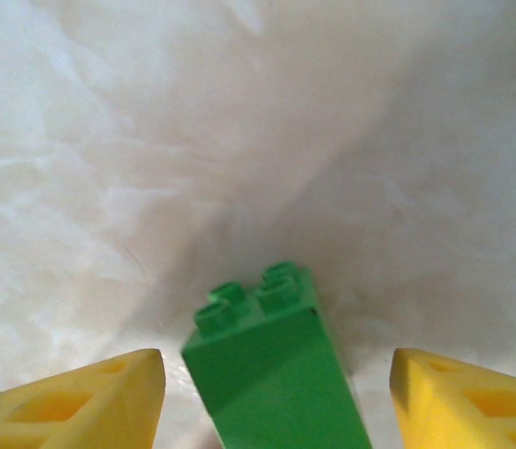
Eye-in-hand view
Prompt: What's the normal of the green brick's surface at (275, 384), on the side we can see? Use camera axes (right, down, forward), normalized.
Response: [-0.10, 0.16, -0.98]

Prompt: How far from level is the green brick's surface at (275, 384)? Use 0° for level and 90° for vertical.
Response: 2°

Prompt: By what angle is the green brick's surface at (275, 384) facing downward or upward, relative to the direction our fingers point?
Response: 16° up

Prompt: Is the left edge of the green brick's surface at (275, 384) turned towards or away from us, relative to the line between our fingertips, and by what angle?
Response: 3° away

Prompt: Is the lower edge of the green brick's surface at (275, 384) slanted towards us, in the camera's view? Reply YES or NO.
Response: NO

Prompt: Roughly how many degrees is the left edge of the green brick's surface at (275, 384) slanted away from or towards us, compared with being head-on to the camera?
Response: 4° away

